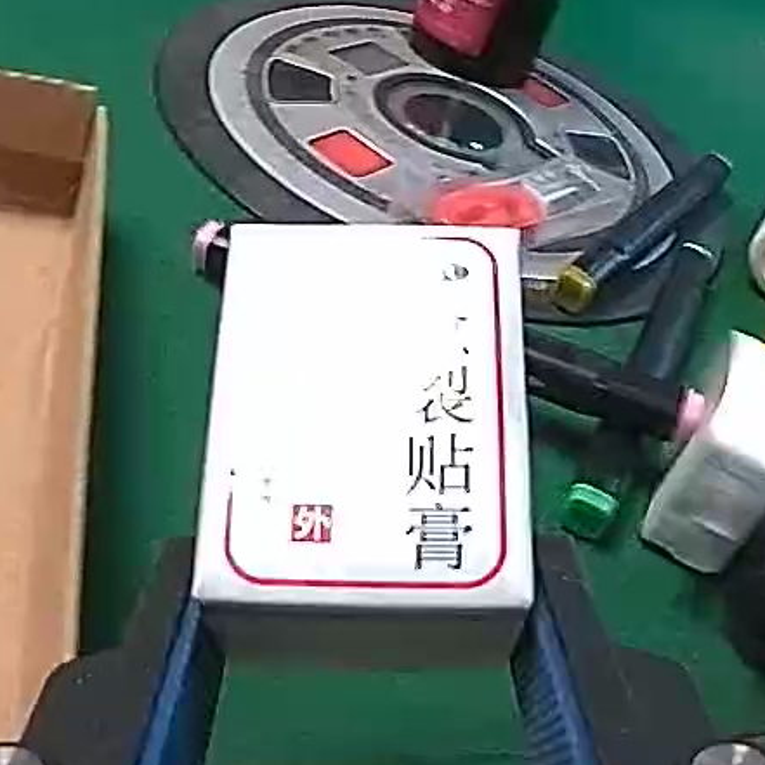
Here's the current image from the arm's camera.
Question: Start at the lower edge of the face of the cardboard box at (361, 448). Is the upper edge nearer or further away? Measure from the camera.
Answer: Further away

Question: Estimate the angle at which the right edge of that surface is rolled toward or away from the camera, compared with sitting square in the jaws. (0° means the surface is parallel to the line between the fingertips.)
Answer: Toward by 2°

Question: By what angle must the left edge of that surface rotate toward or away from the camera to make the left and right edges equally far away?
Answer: Turn it toward the camera by 1°

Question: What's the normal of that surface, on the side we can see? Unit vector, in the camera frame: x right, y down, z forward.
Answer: x=0.00, y=-0.45, z=-0.89

